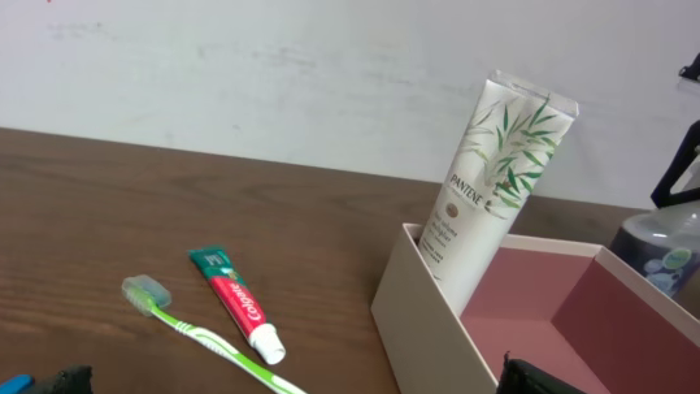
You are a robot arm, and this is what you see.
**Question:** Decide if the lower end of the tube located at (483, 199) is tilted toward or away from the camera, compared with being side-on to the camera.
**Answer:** Away from the camera

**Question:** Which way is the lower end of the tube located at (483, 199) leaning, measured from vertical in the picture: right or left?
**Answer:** Left

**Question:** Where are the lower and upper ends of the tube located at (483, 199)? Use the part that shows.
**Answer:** (432, 303) and (539, 81)

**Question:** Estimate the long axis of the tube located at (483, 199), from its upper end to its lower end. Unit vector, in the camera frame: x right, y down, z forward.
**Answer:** [-0.29, 0.90, 0.33]

